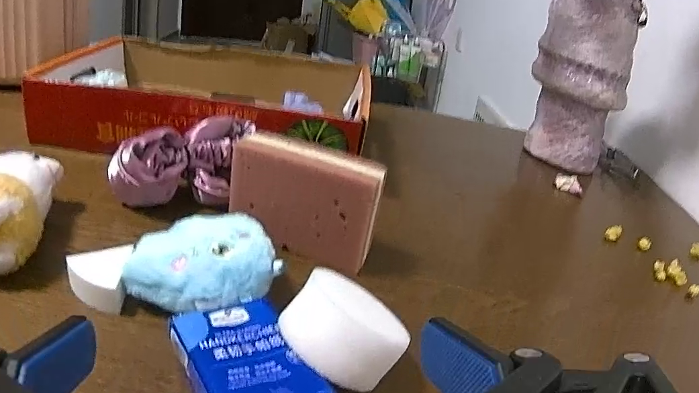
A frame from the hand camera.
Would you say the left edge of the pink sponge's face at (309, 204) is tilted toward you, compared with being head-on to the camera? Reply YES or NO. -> NO
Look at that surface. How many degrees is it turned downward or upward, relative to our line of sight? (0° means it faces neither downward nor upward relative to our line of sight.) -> Downward by 24°.
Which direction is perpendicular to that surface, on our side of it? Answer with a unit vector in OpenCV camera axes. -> x=-0.30, y=0.36, z=-0.88
